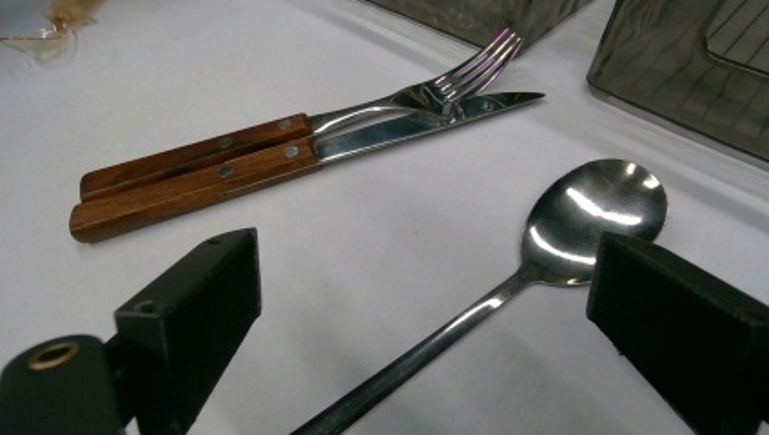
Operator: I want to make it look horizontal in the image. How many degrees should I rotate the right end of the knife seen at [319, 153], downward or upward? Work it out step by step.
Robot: Ends: right [542, 89]; left [68, 226]
Result: Turn it 16° downward
